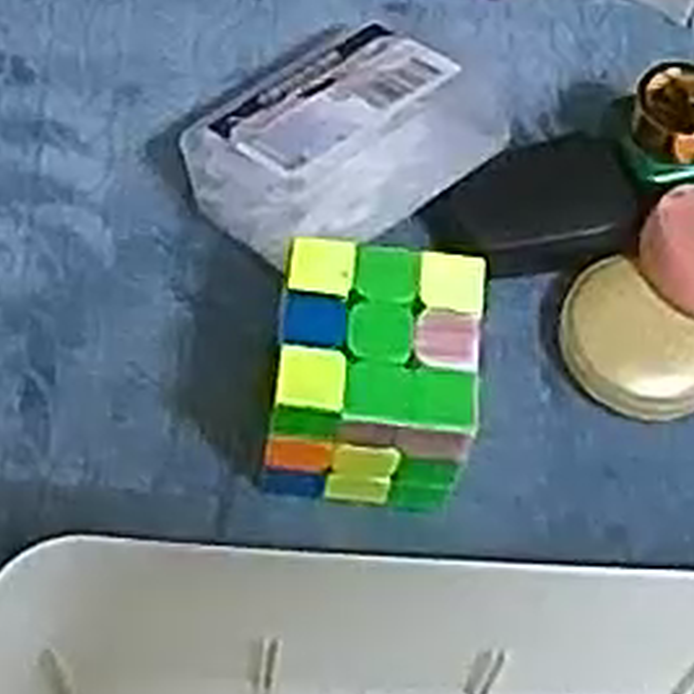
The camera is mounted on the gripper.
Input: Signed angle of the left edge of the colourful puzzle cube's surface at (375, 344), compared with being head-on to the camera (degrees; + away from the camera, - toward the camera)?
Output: -8
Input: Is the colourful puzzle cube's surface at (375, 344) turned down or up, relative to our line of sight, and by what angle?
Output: 28 degrees up
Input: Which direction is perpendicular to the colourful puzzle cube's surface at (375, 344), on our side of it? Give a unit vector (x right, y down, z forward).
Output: x=0.10, y=-0.47, z=-0.88
